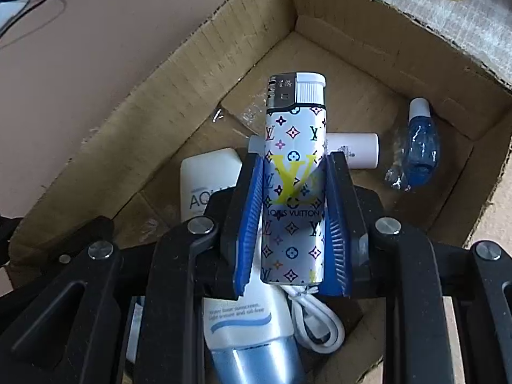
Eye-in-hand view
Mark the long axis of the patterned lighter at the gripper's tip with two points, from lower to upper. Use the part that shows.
(292, 285) and (298, 72)
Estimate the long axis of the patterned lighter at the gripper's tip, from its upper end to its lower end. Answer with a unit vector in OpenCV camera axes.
(-0.04, 1.00, 0.06)
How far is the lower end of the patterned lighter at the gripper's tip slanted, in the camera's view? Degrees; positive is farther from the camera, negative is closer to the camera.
1
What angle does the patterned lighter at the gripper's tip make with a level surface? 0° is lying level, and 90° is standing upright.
14°
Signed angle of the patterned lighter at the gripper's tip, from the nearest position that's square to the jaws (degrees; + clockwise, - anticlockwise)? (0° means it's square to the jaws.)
2
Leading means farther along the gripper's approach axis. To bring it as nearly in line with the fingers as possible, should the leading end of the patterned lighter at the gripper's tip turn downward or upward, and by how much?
turn it down by 59°
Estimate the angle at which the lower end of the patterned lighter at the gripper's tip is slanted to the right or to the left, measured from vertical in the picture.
left by 2°
